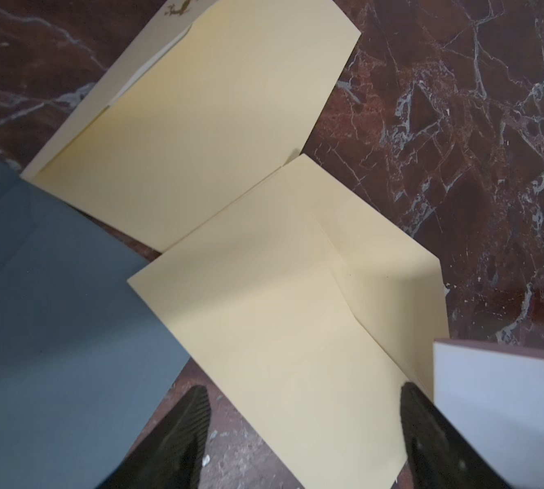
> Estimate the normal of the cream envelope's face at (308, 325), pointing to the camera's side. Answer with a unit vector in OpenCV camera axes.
[0.33, -0.07, -0.94]
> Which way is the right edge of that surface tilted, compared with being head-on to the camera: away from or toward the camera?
Away from the camera
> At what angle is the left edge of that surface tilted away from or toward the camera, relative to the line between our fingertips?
26 degrees toward the camera
